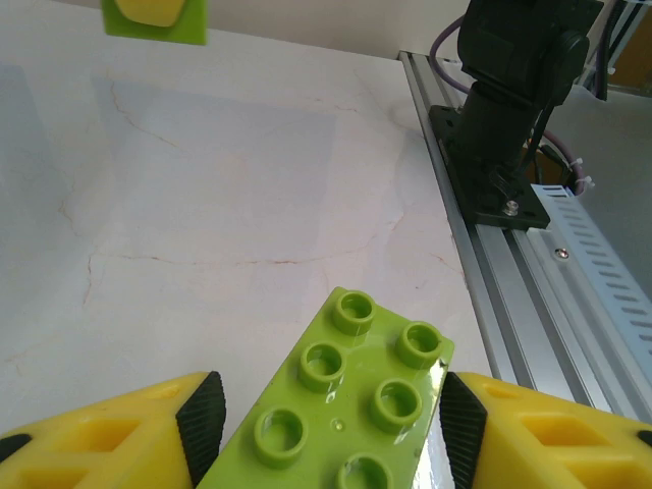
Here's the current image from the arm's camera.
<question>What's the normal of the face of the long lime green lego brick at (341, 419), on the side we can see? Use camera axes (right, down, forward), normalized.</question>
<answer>x=0.12, y=-0.71, z=-0.69</answer>
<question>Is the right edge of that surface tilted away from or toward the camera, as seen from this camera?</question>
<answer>Away from the camera</answer>
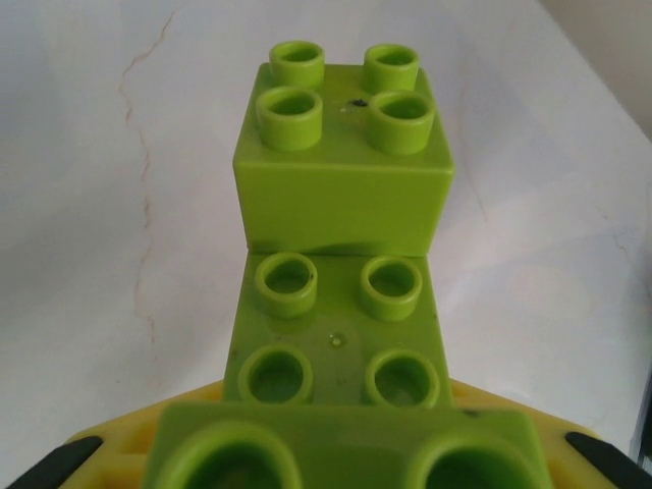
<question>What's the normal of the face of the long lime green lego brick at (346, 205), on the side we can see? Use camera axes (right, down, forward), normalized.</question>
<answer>x=-0.06, y=0.71, z=-0.70</answer>
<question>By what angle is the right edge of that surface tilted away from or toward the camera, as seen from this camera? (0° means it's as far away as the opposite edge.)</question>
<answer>Toward the camera by 1°</answer>
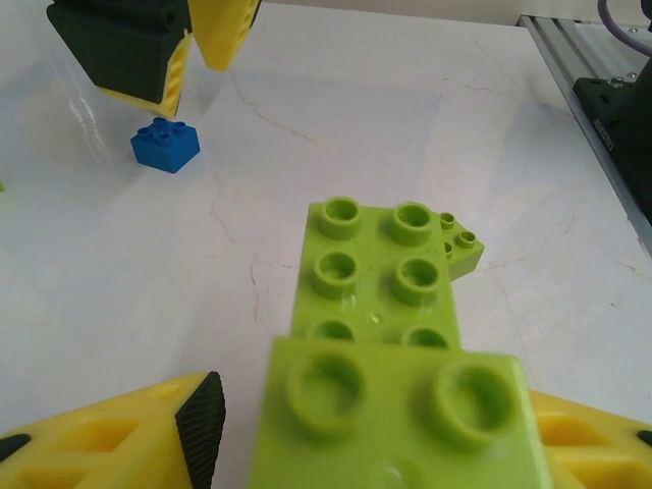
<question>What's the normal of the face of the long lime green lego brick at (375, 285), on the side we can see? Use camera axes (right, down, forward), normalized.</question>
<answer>x=0.01, y=-0.68, z=-0.73</answer>
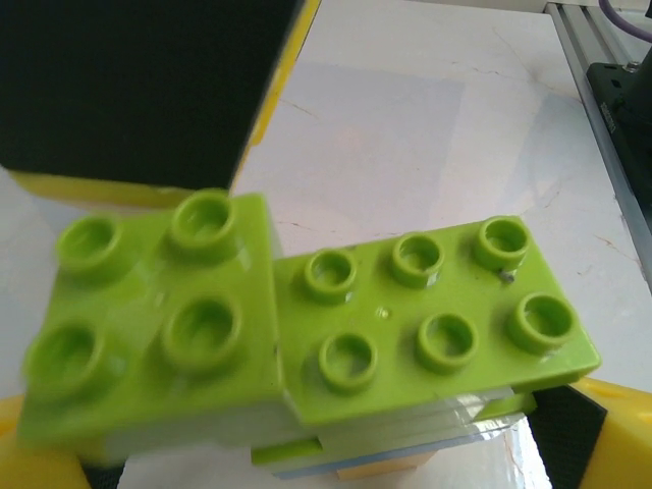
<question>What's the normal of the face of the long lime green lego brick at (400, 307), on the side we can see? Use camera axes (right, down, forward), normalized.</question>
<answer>x=-0.04, y=-0.50, z=-0.87</answer>
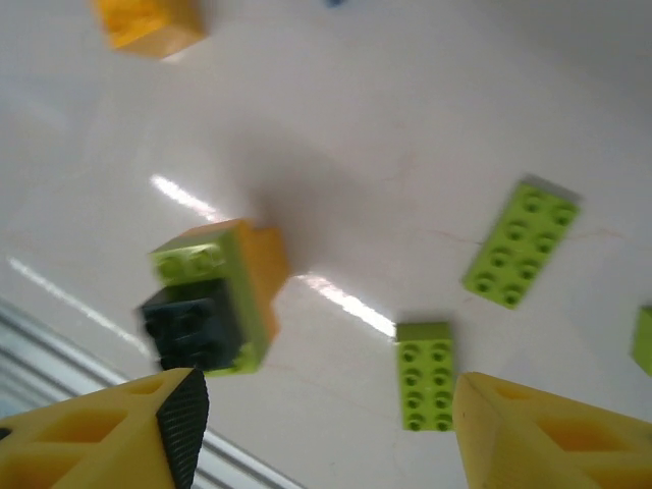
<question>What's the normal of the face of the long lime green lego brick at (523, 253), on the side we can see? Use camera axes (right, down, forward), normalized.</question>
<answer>x=-0.27, y=0.24, z=-0.93</answer>
